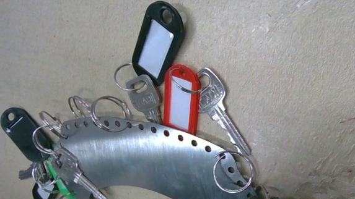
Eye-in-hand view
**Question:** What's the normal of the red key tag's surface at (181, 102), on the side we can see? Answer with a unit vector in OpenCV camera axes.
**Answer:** (-0.60, 0.21, -0.77)

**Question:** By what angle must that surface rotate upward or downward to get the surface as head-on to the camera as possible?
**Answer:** turn it 15 degrees up

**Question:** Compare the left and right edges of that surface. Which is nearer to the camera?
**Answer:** right

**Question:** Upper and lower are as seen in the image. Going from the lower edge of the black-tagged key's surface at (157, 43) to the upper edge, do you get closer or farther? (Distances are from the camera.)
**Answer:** closer

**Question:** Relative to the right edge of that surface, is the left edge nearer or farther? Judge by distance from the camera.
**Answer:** farther

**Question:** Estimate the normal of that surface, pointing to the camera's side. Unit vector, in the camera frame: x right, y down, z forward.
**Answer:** (-0.58, 0.30, -0.76)

